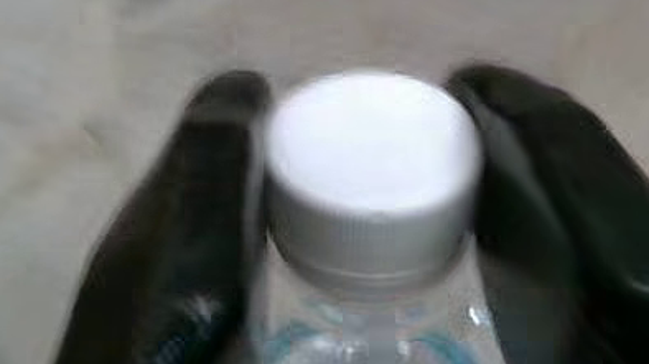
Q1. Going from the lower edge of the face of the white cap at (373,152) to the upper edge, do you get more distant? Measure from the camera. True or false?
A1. true

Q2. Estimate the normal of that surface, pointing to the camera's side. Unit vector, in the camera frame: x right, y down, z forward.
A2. [0.03, -0.68, -0.74]

